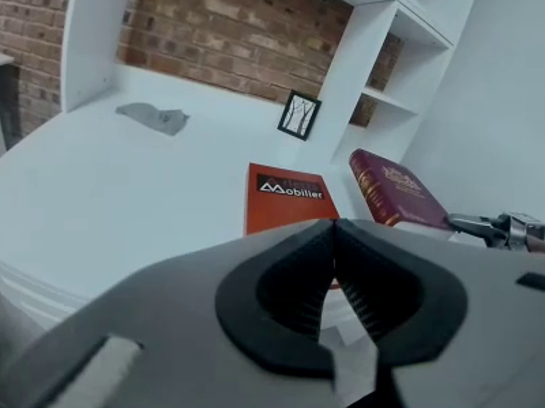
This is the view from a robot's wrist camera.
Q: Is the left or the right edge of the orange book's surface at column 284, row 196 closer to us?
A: The left edge
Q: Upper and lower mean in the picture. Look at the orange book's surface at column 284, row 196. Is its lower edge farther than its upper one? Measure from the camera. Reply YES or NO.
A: NO
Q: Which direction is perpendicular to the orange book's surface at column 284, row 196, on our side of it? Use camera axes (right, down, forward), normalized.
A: x=0.25, y=-0.69, z=-0.67
